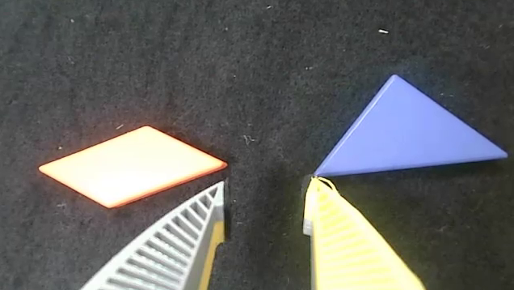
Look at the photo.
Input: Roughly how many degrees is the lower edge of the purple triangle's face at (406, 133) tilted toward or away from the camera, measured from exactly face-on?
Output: toward by 6 degrees
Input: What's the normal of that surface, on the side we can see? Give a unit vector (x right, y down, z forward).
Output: [-0.11, -0.08, -0.99]
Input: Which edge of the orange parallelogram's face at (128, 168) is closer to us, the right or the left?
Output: right
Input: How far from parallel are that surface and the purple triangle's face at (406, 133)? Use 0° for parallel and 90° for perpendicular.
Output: 6 degrees
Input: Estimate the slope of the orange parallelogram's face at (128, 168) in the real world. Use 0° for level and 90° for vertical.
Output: 6 degrees
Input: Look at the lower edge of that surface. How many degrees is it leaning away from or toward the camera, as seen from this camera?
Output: toward by 8 degrees
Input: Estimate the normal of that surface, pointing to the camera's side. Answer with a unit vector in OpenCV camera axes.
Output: [-0.14, -0.18, -0.97]
